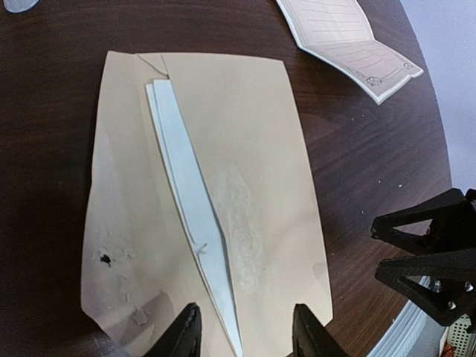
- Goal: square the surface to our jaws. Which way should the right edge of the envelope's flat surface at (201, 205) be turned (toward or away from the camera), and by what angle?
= Turn it 33 deg toward the camera
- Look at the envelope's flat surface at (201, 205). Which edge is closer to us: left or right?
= Left
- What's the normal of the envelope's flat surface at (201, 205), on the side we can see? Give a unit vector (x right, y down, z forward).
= [0.51, -0.08, -0.86]
